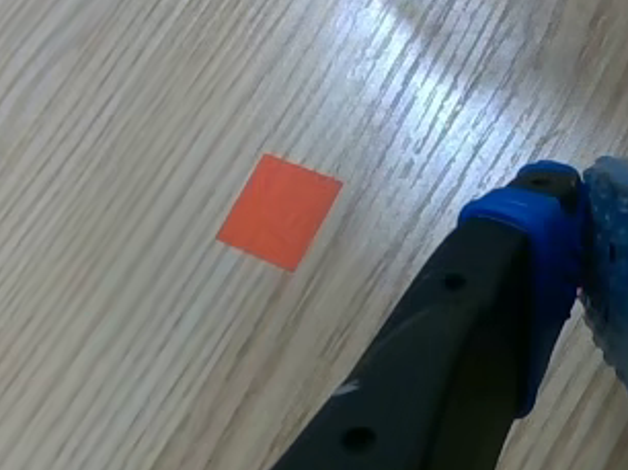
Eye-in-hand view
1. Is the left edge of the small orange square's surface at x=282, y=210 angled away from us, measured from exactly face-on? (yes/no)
yes
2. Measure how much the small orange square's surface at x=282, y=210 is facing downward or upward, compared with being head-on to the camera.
20° up
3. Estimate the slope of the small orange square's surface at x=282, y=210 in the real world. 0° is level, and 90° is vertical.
0°
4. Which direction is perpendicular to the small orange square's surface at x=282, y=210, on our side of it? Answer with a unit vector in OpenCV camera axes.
(-0.43, -0.27, -0.86)
